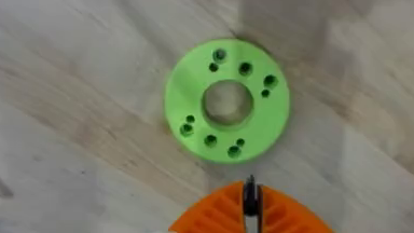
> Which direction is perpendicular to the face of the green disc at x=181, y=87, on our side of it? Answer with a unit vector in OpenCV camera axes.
(-0.04, 0.27, -0.96)
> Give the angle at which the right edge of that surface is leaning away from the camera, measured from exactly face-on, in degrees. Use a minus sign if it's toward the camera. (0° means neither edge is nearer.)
-6
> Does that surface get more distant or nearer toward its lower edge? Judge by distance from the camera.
more distant
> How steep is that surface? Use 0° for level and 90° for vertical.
1°
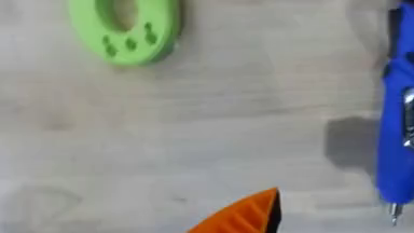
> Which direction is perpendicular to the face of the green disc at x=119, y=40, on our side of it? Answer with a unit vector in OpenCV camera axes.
(-0.43, 0.16, -0.89)
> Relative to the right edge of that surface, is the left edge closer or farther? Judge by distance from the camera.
farther
